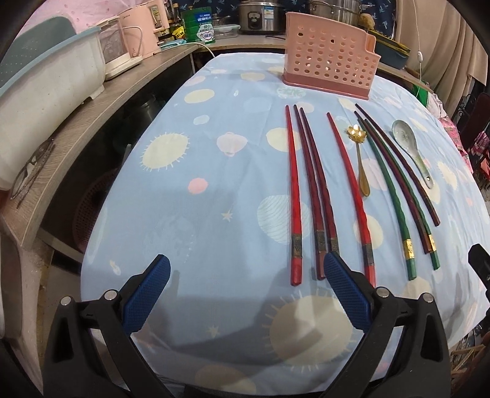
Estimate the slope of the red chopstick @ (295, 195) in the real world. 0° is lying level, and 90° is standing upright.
0 degrees
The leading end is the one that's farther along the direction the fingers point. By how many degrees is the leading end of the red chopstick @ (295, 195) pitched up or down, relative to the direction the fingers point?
up by 42 degrees
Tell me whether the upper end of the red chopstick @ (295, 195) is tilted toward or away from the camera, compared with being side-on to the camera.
away from the camera
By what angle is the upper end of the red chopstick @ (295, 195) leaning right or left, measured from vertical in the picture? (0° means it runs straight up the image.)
left by 3 degrees
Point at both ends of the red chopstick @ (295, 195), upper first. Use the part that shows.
(286, 105) and (296, 285)
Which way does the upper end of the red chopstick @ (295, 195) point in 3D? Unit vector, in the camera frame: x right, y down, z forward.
[0.10, -0.84, 0.53]
